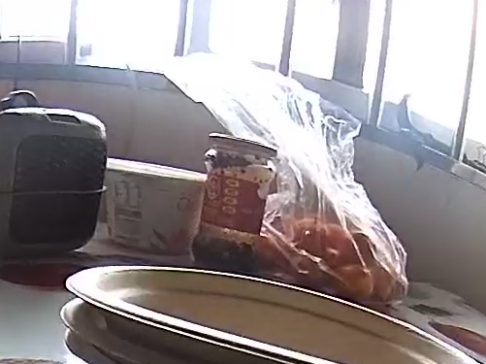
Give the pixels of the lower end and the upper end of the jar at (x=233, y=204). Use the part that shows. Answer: (x=221, y=270) and (x=243, y=139)
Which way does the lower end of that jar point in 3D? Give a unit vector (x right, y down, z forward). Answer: [-0.20, 0.98, 0.03]
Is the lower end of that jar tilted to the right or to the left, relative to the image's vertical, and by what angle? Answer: 9 degrees left
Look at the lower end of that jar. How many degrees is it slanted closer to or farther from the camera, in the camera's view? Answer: 4 degrees farther
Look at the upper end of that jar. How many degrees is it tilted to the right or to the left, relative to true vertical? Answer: 1 degree right
